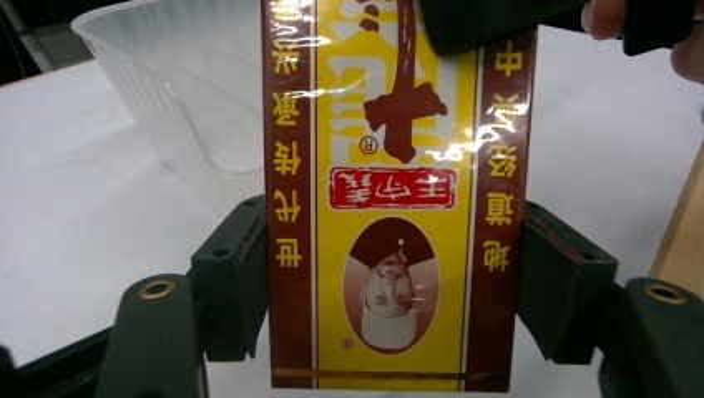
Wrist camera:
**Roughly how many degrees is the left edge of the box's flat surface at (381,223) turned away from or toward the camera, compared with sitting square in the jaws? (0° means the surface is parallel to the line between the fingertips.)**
3° away from the camera

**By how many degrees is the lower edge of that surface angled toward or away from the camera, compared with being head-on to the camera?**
9° away from the camera

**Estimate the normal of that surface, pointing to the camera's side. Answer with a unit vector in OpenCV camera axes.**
(-0.05, 0.10, -0.99)

